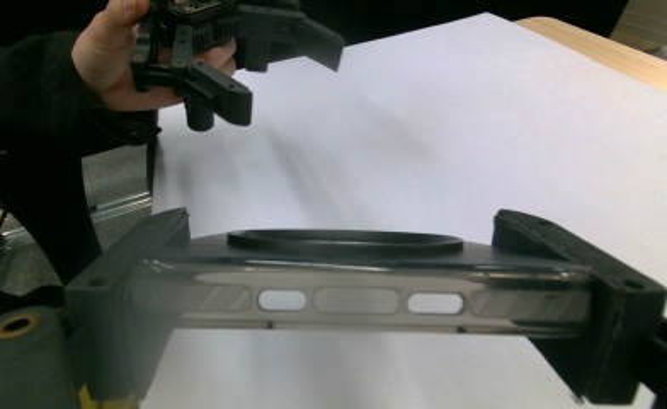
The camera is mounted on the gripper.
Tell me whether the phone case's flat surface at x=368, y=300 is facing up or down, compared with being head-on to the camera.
Down
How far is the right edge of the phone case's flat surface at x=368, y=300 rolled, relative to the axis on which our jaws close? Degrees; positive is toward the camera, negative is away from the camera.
2
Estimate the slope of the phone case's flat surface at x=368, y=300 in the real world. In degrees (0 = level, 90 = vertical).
57 degrees
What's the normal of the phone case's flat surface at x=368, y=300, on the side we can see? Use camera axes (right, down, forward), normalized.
(0.05, 0.19, -0.98)
